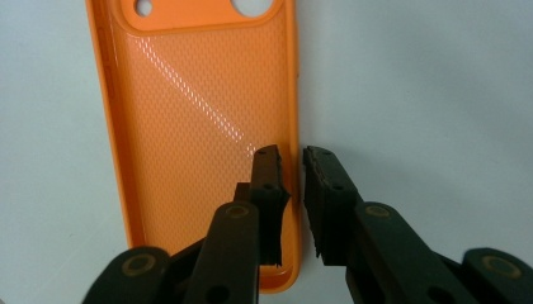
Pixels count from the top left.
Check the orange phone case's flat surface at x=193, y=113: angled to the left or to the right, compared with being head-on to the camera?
To the left.
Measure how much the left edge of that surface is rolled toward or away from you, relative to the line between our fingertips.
7° away from me.
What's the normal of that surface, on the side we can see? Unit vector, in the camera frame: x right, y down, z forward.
[-0.13, 0.22, -0.97]
